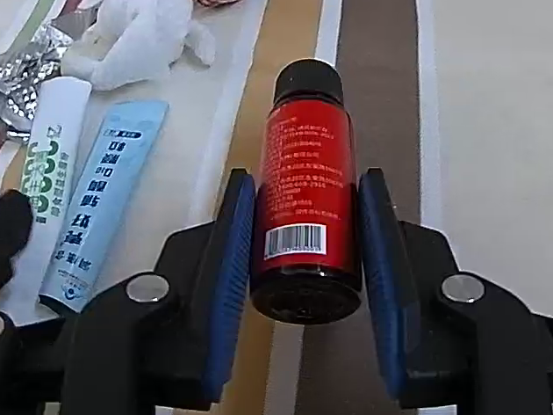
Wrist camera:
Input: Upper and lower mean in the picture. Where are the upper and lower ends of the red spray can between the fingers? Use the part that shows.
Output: (308, 59) and (304, 324)
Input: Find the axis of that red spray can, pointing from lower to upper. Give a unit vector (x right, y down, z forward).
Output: [0.05, -0.81, 0.58]
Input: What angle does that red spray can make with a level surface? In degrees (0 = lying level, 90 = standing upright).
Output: 6°
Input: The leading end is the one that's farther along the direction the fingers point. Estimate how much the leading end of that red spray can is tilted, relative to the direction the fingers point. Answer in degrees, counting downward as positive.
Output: -23
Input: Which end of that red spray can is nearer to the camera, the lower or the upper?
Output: the lower end
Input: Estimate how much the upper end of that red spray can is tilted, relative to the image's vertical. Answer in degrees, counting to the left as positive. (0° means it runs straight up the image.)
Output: -1
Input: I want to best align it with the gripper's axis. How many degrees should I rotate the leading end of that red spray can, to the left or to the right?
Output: turn it 1° to the left
